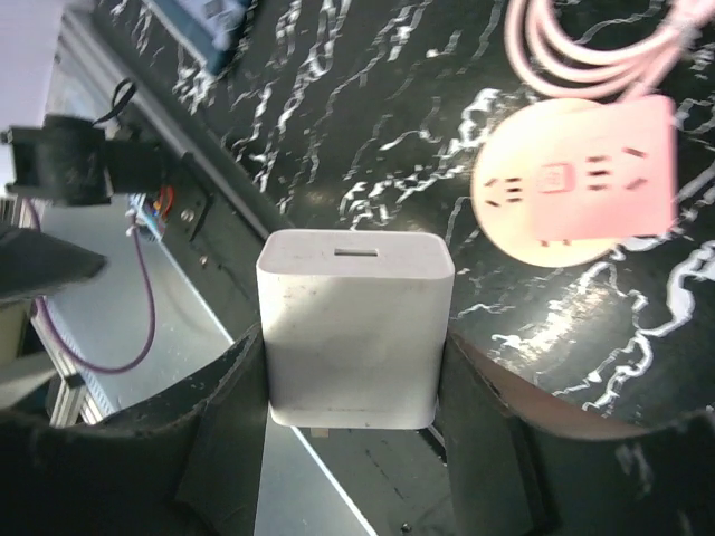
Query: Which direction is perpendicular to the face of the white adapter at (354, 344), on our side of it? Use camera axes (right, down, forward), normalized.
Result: x=-0.01, y=0.42, z=-0.91
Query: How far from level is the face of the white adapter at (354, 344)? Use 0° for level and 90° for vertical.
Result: 37 degrees
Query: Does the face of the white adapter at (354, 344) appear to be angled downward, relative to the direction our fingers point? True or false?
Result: false
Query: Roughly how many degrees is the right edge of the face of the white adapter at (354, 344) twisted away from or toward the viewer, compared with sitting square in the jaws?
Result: 0 degrees
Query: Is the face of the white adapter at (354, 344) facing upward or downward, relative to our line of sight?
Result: downward
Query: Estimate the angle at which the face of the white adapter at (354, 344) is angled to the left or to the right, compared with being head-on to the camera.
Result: to the left by 1 degree
